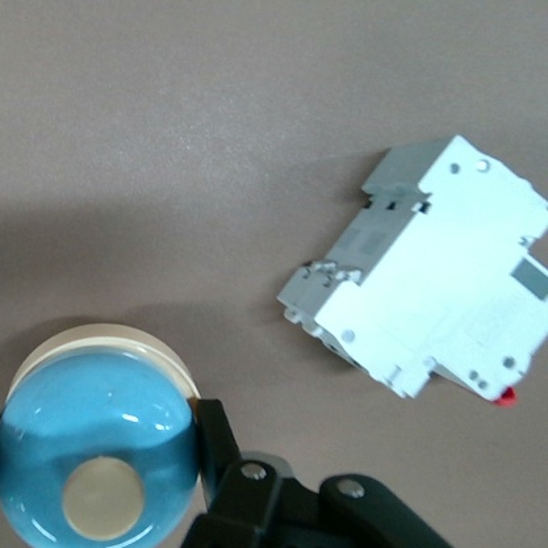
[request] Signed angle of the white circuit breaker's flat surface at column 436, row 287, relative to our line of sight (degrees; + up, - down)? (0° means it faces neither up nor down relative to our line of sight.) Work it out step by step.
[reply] Normal (right, down, forward): x=0.33, y=0.15, z=-0.93
Result: -12
